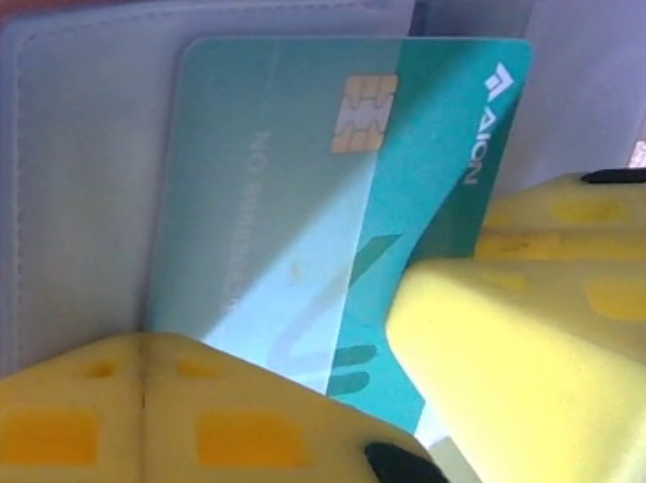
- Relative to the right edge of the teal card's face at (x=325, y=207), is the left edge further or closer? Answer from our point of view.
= Closer.
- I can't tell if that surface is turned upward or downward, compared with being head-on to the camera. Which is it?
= Down.
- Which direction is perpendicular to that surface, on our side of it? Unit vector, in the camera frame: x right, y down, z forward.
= [0.55, 0.51, -0.67]
